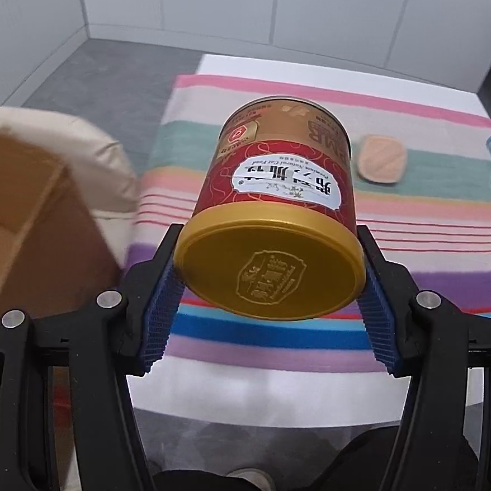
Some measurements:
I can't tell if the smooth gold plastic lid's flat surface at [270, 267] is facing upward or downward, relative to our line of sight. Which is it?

Downward.

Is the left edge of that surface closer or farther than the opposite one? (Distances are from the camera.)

Farther.

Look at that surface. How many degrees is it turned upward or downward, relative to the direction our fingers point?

20 degrees downward.

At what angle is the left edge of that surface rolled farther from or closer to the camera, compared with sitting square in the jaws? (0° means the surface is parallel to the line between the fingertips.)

7 degrees farther from the camera.

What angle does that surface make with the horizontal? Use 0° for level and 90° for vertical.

79 degrees.

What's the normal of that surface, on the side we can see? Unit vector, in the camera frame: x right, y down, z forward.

(-0.15, 0.78, -0.61)

